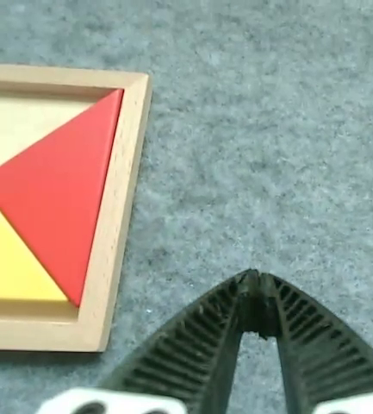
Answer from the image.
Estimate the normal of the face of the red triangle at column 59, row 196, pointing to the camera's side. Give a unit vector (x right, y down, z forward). [-0.15, -0.35, -0.93]
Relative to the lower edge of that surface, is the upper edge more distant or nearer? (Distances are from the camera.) more distant
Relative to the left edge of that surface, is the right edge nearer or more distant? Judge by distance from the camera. nearer
